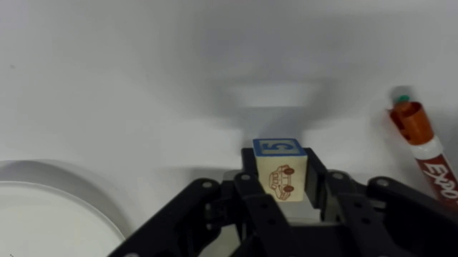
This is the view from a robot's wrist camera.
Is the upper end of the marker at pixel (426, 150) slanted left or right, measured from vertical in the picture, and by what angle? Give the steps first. Ends: upper (402, 95); lower (454, 210)
Result: left by 24°
